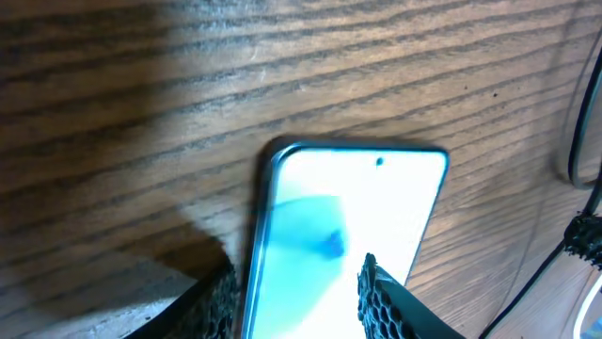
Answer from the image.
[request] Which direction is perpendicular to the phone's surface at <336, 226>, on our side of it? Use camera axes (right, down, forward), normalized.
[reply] x=0.45, y=0.39, z=-0.80
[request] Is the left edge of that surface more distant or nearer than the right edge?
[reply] nearer
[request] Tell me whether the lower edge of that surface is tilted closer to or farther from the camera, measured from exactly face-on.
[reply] farther
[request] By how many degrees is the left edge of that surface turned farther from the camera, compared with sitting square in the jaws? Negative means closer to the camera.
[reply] -27
